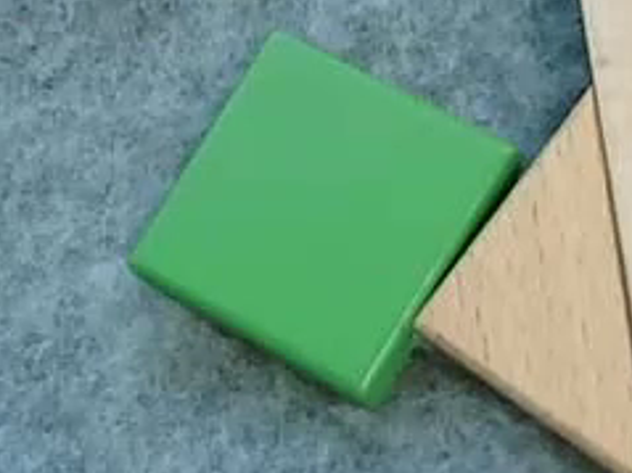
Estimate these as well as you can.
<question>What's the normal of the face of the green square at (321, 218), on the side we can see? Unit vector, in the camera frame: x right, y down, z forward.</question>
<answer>(-0.26, -0.31, -0.91)</answer>
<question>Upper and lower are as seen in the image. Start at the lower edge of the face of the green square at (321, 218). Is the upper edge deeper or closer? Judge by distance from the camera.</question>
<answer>deeper</answer>
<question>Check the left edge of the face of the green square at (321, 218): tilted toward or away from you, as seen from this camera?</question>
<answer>away</answer>
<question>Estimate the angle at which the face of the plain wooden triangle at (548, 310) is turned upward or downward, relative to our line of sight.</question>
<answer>up by 15 deg</answer>
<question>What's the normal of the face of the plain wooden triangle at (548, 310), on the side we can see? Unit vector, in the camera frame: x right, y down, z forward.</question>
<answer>(-0.24, -0.32, -0.92)</answer>
